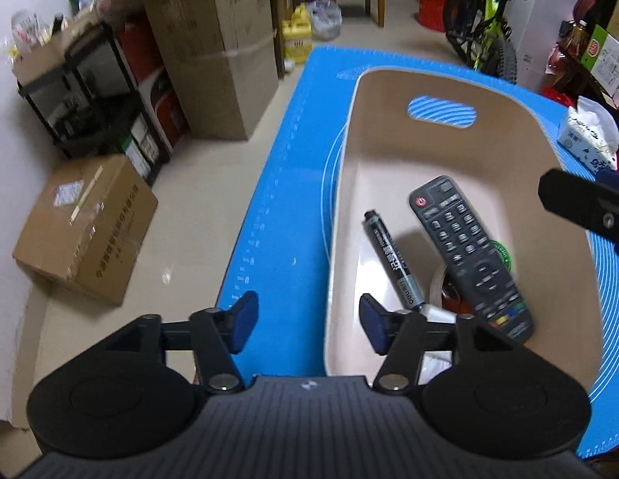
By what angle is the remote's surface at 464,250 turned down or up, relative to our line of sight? up by 12°
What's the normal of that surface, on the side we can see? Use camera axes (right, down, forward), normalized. x=-0.23, y=-0.23, z=-0.94
